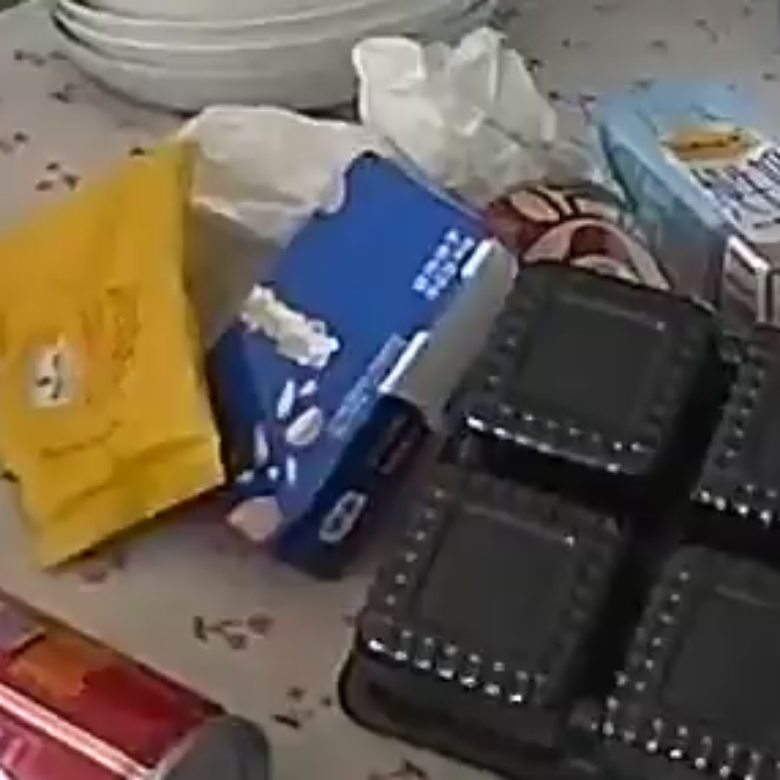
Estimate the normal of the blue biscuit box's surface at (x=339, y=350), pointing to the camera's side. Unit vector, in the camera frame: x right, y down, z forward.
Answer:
[-0.58, -0.39, -0.72]
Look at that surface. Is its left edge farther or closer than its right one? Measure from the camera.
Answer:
Farther
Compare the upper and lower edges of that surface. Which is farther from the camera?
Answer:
Upper
